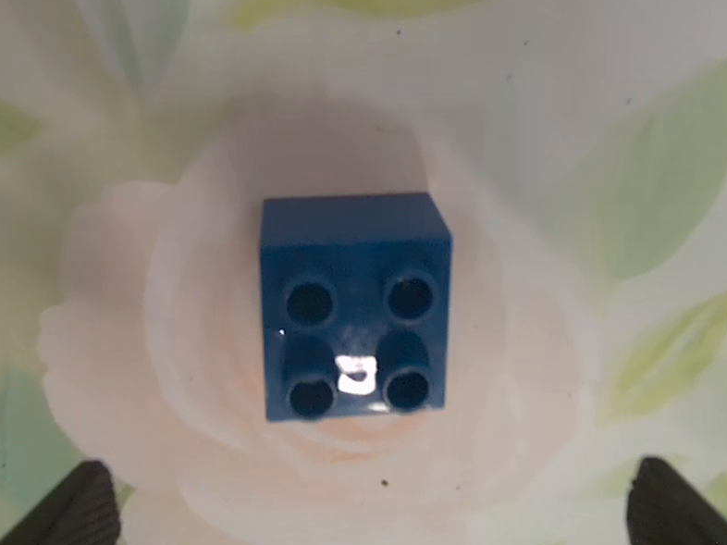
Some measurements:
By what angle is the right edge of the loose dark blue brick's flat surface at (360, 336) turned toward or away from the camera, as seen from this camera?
5 degrees away
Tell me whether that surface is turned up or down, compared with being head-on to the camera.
Down
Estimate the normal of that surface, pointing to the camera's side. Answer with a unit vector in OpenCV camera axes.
(0.08, 0.40, -0.91)
